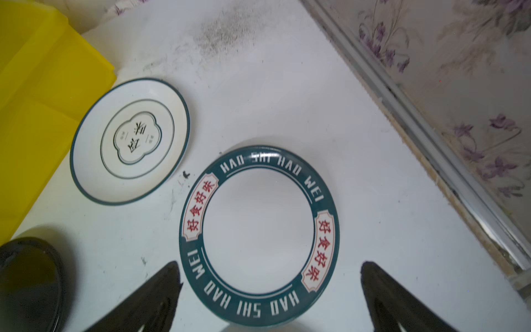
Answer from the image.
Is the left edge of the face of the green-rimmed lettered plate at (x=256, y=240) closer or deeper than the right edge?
Deeper

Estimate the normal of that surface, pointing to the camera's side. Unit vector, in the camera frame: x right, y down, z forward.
(-0.14, -0.27, -0.95)

